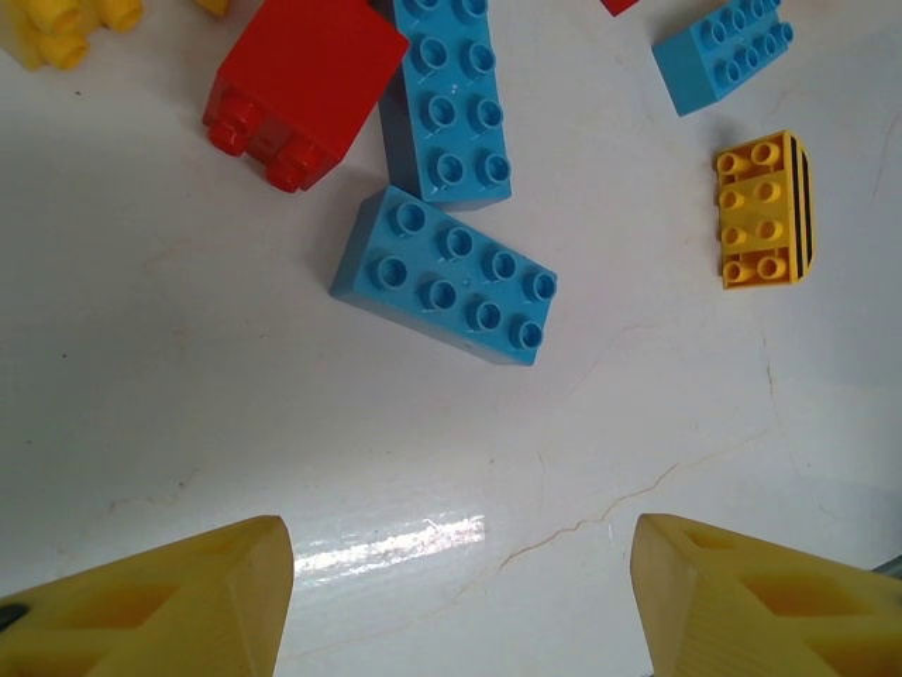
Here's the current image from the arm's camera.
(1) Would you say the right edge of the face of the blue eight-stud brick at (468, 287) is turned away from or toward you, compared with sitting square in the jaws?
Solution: away from me
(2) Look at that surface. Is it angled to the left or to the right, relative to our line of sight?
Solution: to the right
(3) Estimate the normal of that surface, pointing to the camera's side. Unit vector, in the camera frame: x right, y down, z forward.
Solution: (0.50, -0.01, -0.87)
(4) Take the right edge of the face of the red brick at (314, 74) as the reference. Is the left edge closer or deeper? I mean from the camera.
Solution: closer
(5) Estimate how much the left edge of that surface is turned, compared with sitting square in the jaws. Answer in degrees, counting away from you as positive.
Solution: -30
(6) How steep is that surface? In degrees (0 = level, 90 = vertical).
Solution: 1°
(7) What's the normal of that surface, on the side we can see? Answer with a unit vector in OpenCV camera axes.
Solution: (0.49, 0.01, -0.87)
